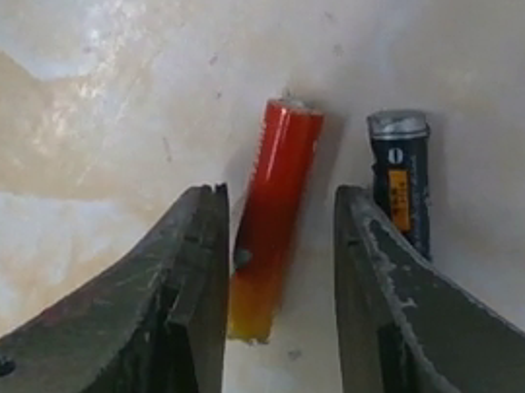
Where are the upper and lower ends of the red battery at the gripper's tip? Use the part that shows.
(297,100) and (242,341)
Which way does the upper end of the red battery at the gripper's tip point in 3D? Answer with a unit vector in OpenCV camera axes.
x=0.21, y=-0.93, z=-0.30
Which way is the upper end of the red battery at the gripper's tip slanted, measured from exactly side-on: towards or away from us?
Towards.
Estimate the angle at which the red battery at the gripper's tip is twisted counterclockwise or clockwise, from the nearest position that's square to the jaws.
CW by 16°.
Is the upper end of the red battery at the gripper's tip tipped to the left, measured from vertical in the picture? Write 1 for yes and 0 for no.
0
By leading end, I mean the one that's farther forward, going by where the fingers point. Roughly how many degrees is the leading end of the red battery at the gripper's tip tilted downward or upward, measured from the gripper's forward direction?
Up by 51°.
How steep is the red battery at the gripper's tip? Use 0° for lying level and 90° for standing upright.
3°.
